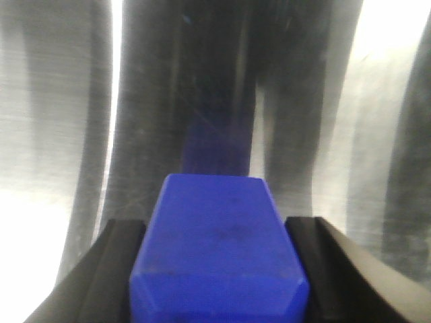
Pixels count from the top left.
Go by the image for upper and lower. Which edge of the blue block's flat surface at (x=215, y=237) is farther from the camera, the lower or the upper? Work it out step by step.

Normal (right, down, forward): (0.03, -0.92, -0.40)
Result: Upper.

